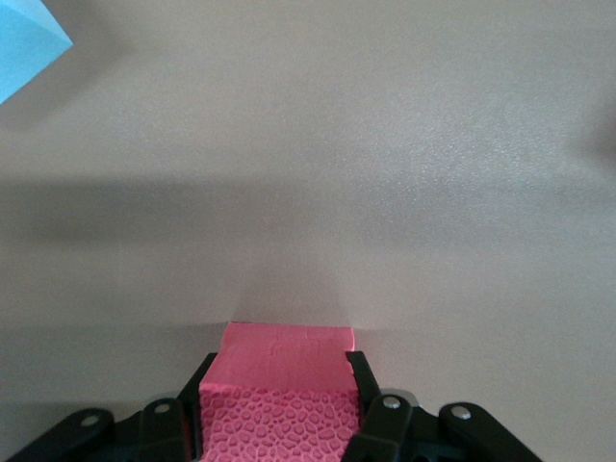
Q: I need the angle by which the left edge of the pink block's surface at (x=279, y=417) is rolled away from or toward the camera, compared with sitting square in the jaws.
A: 0°
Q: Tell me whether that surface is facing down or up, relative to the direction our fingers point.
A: up
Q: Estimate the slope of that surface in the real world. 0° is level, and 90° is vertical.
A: 12°
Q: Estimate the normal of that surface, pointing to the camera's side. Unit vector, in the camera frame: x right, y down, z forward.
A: (0.01, -0.09, -1.00)
